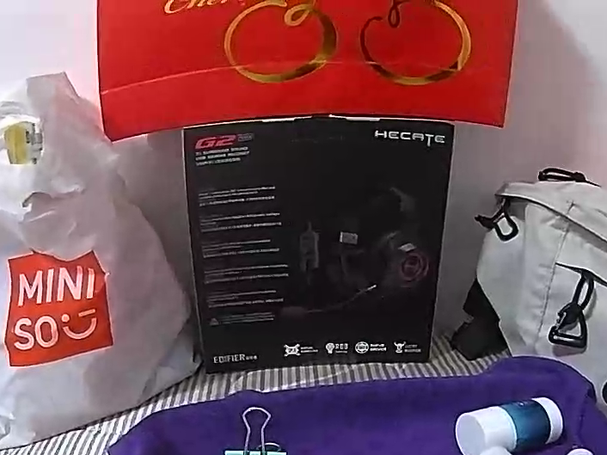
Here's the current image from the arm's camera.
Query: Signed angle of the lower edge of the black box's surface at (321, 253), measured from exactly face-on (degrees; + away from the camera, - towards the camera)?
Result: 15
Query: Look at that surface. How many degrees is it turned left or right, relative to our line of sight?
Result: right by 4 degrees
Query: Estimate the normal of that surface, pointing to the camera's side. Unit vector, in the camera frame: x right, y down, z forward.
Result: (0.04, 0.20, -0.98)
